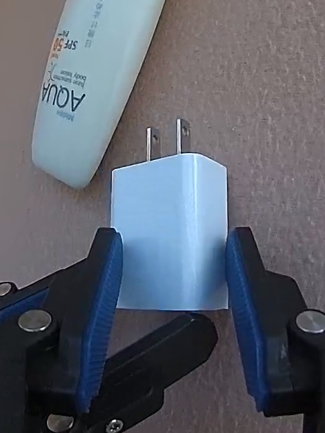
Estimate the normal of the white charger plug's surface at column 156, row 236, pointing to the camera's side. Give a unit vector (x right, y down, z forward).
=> [-0.56, -0.03, -0.83]
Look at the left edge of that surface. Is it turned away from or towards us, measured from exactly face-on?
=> Away
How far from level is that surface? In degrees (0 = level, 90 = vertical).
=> 0°
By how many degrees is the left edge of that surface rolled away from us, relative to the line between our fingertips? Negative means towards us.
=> 33
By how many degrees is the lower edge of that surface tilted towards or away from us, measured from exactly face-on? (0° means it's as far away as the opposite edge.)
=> 0°
